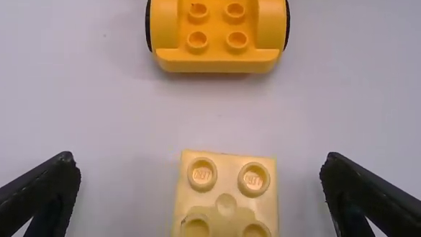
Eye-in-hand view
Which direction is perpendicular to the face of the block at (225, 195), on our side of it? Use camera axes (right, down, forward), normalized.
x=0.03, y=-0.42, z=-0.91
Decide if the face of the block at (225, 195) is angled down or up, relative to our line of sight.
Up.
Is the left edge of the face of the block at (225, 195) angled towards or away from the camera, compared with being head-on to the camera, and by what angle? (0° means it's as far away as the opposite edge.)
Towards the camera by 4 degrees.
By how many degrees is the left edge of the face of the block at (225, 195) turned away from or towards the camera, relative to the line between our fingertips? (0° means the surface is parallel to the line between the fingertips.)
0 degrees.
